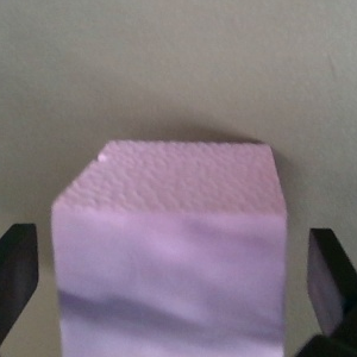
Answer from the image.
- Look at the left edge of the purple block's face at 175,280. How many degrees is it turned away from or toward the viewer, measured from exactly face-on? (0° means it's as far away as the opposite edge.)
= away from the viewer by 7°
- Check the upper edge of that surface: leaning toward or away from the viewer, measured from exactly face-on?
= toward the viewer
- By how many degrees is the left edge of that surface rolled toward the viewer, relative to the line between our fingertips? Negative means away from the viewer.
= -3
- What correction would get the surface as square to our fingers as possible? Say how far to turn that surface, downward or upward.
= turn it upward by 3°
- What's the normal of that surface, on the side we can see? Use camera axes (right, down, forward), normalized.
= (-0.09, 0.35, -0.93)
